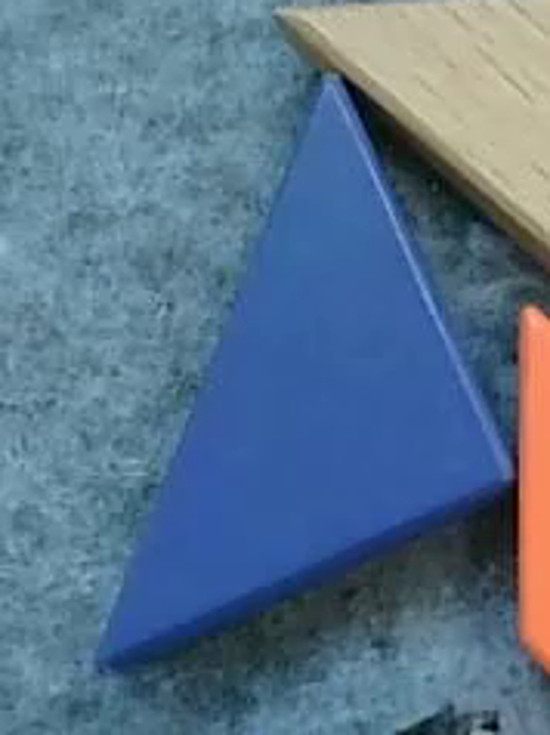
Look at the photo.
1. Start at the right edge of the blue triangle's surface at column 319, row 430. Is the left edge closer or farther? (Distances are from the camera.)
Farther.
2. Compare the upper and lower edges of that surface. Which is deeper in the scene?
The upper edge.
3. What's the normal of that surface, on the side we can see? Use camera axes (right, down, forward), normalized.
x=-0.30, y=-0.22, z=-0.93
